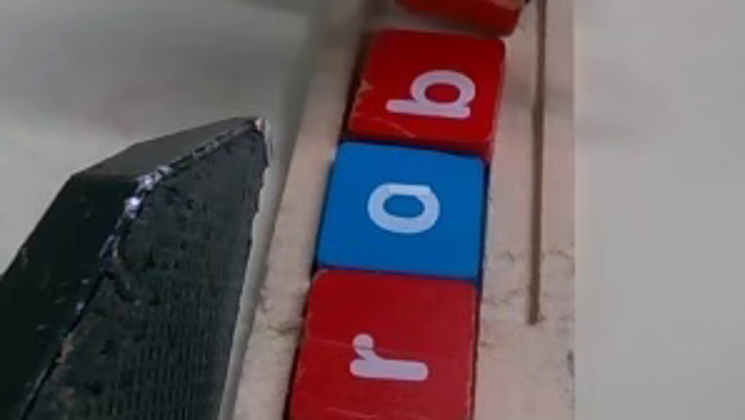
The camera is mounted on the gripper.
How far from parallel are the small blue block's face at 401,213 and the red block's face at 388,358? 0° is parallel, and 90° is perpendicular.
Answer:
2 deg
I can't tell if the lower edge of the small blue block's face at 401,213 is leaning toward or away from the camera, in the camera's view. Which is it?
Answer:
Toward
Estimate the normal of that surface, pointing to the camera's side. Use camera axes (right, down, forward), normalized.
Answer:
[0.04, -0.58, -0.81]
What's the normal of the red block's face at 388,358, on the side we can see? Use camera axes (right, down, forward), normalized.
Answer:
[0.06, -0.56, -0.82]
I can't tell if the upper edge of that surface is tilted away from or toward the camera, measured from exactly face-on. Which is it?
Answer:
Away
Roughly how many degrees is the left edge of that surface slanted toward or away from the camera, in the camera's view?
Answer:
Toward by 5 deg
